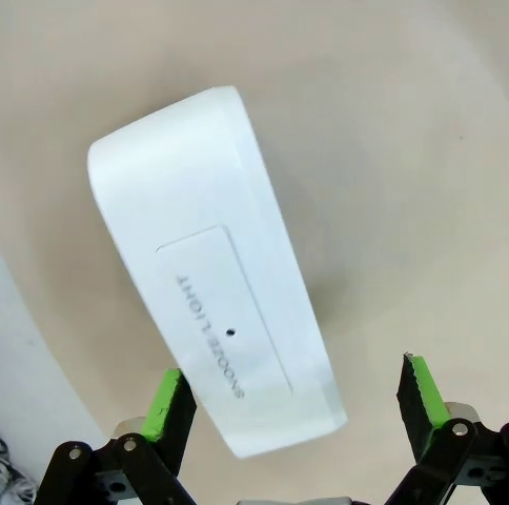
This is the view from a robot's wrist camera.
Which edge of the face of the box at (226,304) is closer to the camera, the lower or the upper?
upper
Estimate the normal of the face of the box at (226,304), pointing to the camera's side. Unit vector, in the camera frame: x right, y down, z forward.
x=0.11, y=0.34, z=-0.93
